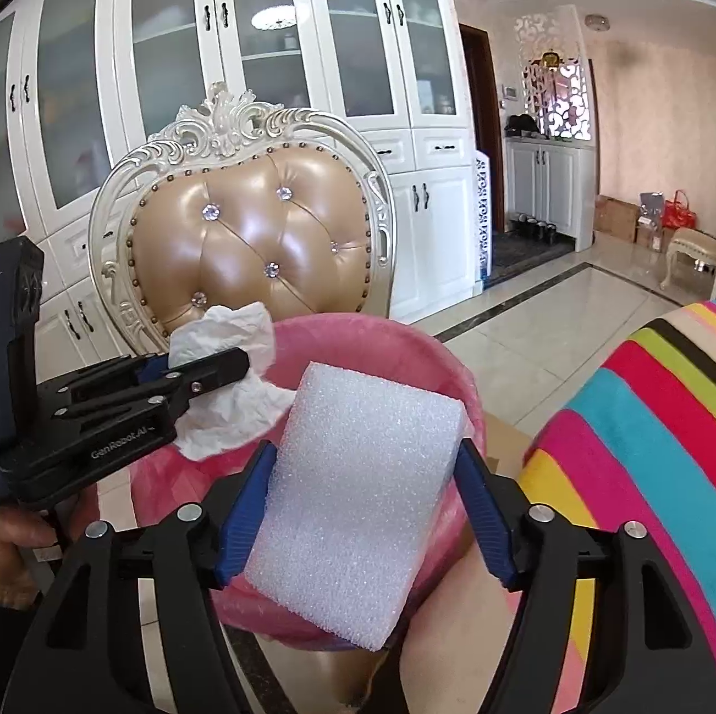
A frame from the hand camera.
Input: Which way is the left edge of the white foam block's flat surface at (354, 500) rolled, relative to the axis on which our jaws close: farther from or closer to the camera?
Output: Farther.
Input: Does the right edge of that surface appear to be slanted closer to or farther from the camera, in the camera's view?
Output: Closer.
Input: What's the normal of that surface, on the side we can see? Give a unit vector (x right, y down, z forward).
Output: [-0.27, -0.32, -0.91]
